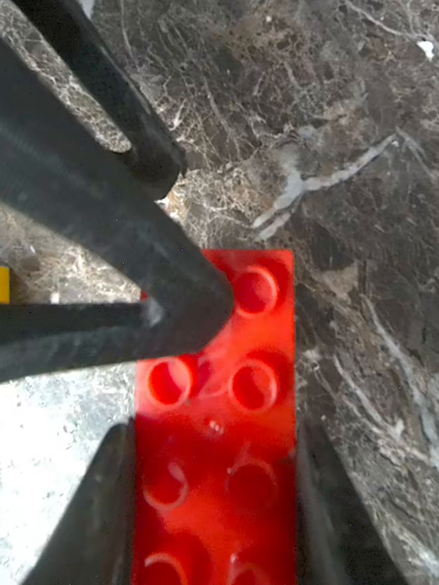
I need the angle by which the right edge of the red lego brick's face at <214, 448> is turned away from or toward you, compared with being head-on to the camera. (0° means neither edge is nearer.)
3 degrees toward
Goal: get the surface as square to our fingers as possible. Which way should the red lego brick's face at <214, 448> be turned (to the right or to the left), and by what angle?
turn it 4 degrees right
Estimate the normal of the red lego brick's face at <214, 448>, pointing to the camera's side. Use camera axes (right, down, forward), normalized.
x=-0.03, y=-0.02, z=-1.00
